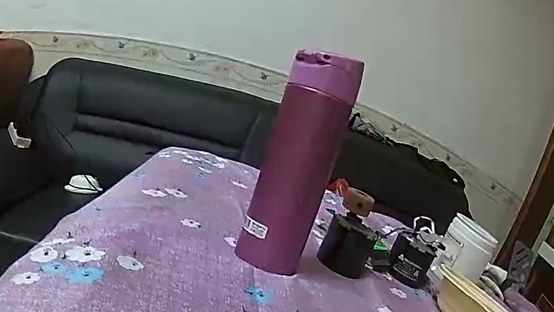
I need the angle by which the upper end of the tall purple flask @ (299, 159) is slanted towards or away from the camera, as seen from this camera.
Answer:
towards by 1°
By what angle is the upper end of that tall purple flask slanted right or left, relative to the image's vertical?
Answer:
right by 17°
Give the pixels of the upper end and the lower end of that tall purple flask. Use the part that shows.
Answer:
(330, 49) and (263, 270)
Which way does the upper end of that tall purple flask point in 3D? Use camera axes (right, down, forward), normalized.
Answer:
(0.30, -0.95, -0.03)
